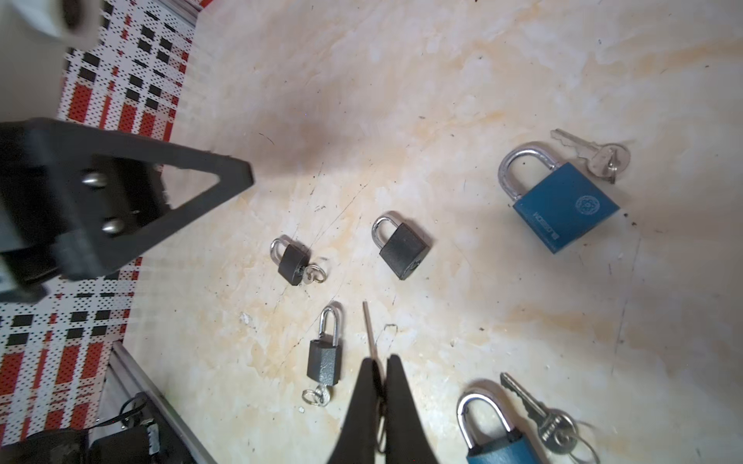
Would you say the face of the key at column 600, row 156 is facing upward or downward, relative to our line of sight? Up.
